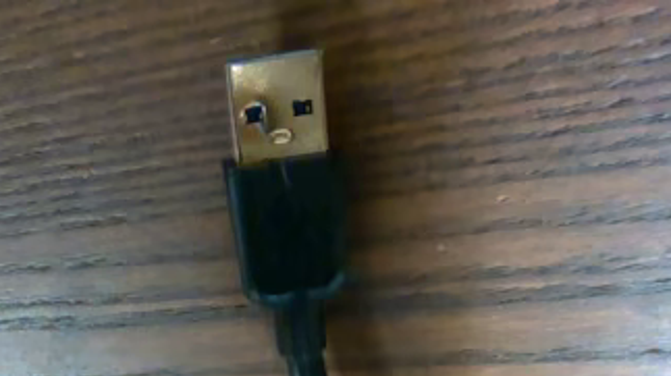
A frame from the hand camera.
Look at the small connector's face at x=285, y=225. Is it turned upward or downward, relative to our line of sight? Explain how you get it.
Normal (right, down, forward): [0.08, 0.17, -0.98]
Result: down

